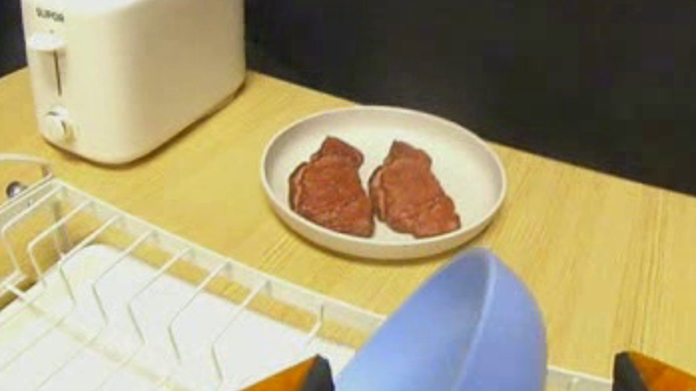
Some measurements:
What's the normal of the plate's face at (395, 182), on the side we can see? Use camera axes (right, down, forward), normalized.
(0.03, -0.77, -0.64)

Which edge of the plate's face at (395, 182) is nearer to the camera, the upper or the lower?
lower

